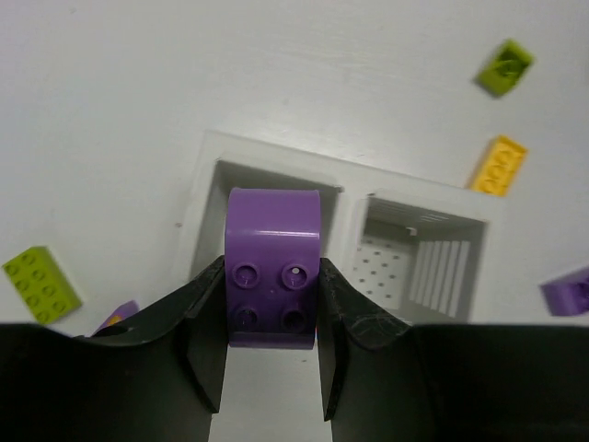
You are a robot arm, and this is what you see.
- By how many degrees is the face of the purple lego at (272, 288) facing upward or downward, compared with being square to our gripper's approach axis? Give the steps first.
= Normal (right, down, forward): x=0.04, y=0.28, z=-0.96
Fingers: x=0.00, y=-0.77, z=0.64
Result: 34° up
